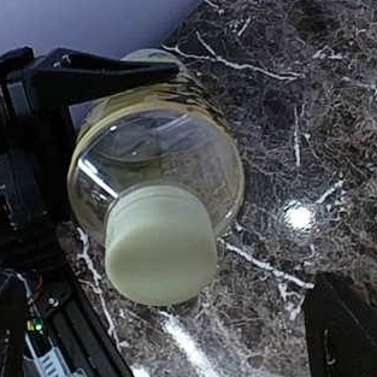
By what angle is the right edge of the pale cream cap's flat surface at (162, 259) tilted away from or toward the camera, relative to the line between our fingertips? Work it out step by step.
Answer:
Normal (right, down, forward): [0.07, 0.40, -0.91]
Line between the fingertips: [1.00, -0.01, 0.04]
Result: 2° away
